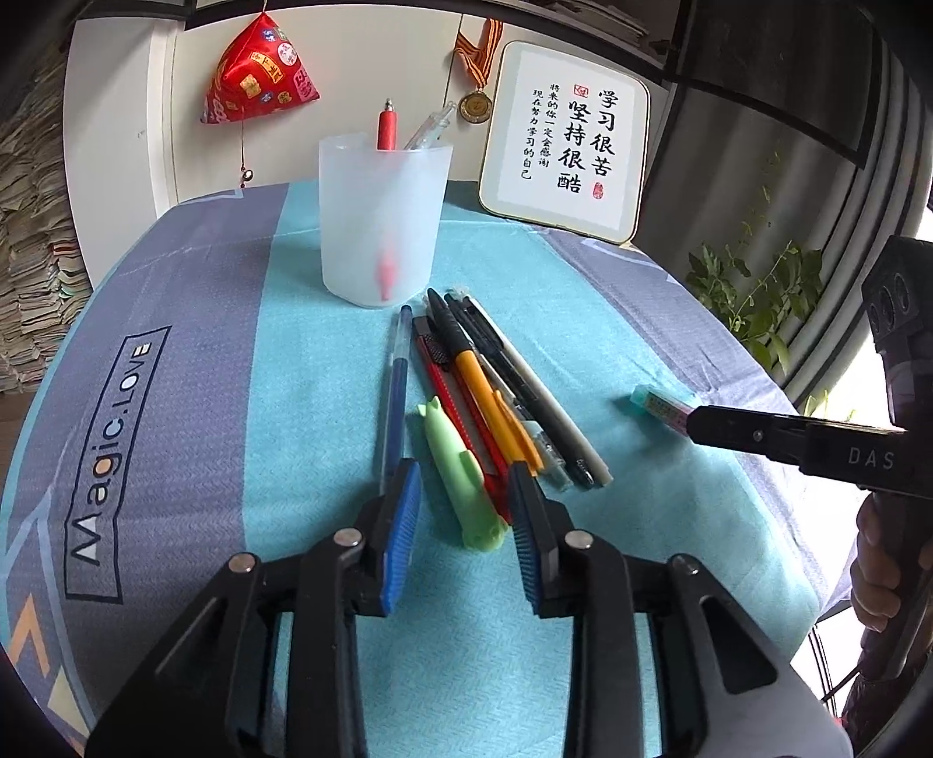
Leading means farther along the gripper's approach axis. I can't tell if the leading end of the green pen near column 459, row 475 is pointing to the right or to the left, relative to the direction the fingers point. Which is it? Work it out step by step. Ends: upper column 427, row 399; lower column 493, row 551
Axis, lower to upper (right, down, forward): x=-0.37, y=-0.72, z=0.59
Fingers: x=-0.01, y=-0.26, z=0.97
Result: Left
